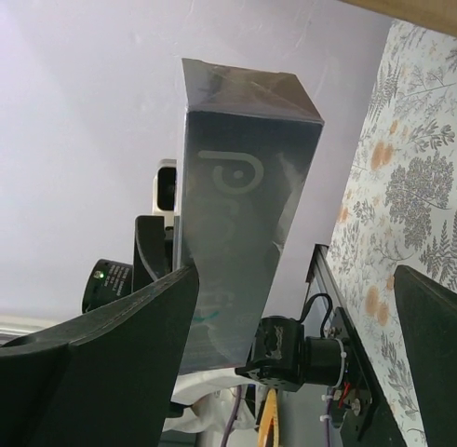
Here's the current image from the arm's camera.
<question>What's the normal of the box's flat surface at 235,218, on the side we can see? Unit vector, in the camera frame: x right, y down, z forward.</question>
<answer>[0.09, 0.70, -0.71]</answer>
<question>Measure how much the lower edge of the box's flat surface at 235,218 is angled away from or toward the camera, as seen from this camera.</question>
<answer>44° away</answer>
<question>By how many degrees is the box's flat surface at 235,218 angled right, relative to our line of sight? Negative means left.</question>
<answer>8</answer>
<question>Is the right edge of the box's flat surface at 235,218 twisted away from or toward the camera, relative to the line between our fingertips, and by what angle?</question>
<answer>13° away</answer>
